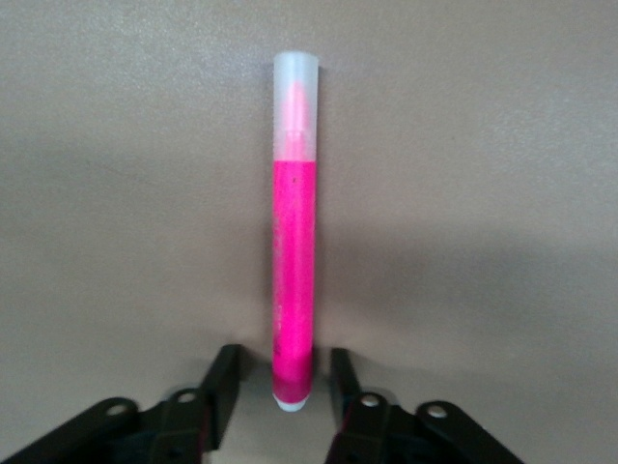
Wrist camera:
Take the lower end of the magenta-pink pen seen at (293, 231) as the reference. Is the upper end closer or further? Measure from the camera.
Closer.
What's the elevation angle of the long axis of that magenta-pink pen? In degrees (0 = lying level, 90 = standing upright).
1 degree.
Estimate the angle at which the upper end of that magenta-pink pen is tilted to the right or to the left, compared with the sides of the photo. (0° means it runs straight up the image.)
0 degrees.
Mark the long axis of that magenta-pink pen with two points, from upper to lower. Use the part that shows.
(294, 51) and (293, 411)
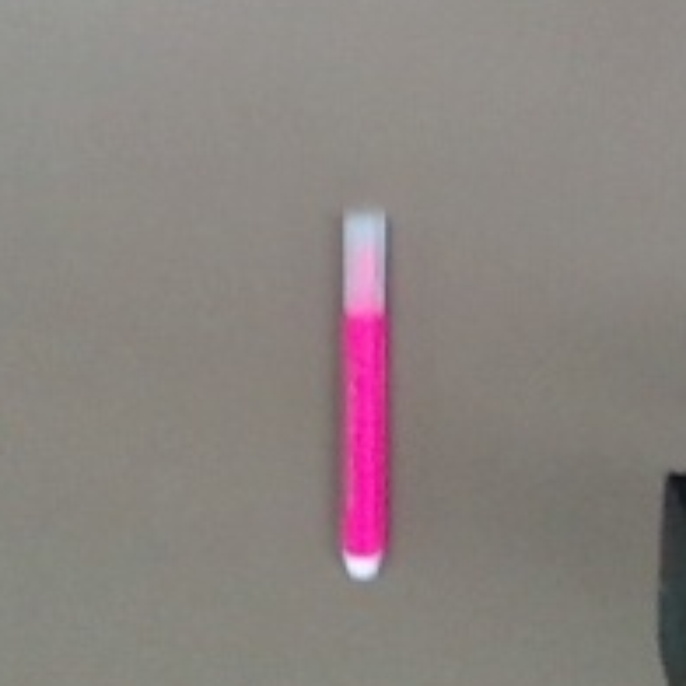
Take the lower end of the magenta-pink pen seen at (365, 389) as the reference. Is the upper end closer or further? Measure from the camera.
Closer.
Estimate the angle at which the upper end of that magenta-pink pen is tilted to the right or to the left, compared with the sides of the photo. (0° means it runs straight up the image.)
0 degrees.
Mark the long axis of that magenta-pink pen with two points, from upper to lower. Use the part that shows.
(365, 211) and (366, 579)
